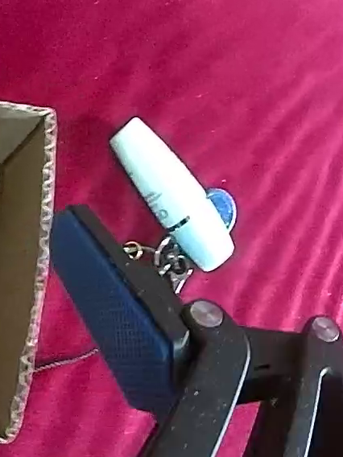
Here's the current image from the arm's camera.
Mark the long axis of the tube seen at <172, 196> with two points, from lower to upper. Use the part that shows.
<220, 265> and <120, 129>
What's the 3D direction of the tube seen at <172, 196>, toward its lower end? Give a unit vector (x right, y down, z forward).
(0.60, 0.78, 0.17)
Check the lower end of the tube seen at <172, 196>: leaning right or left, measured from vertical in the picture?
Right.
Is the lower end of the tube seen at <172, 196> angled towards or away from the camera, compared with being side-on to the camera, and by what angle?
7° away from the camera.
